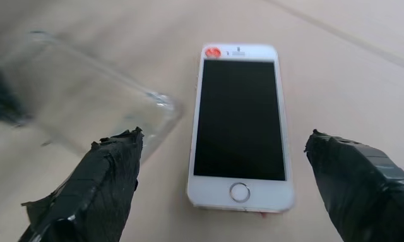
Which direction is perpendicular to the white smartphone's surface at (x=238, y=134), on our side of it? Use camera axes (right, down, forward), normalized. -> (0.00, -0.51, -0.86)
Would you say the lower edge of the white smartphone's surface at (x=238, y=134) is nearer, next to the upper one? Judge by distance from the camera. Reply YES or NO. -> YES
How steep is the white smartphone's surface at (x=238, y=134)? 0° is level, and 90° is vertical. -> 1 deg
